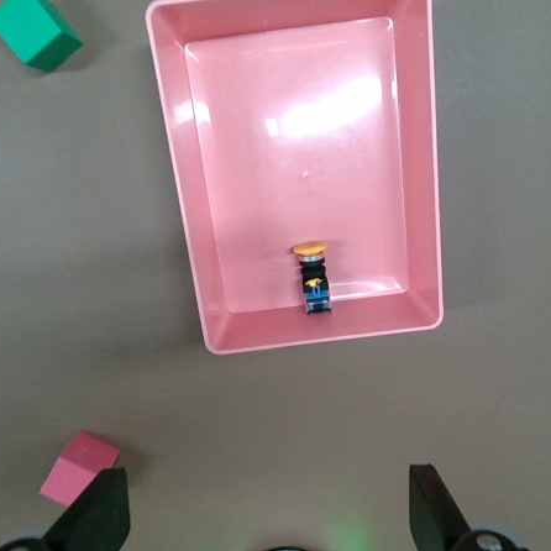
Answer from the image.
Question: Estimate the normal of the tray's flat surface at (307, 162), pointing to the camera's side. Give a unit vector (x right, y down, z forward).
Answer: (-0.03, 0.25, -0.97)

